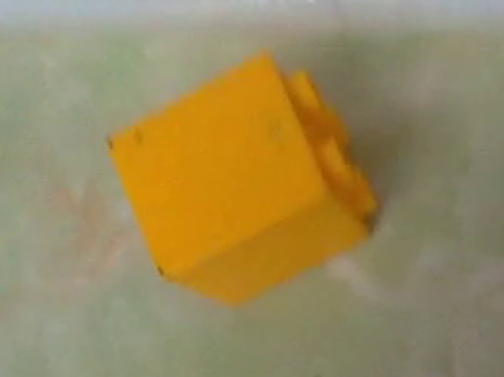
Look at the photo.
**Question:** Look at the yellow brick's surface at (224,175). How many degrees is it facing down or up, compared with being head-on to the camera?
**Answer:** Up by 20°.

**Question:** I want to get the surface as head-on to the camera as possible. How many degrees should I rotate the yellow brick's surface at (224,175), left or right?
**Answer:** Turn it right by 26°.

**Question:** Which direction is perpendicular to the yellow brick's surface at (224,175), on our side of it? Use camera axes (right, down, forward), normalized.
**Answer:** x=-0.39, y=-0.30, z=-0.87

